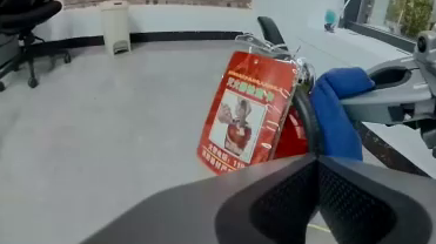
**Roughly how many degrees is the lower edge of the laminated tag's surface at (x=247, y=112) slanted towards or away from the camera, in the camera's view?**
Towards the camera by 3°

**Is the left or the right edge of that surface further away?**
The left edge

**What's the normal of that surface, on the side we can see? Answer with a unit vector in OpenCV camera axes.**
(-0.70, 0.00, -0.71)

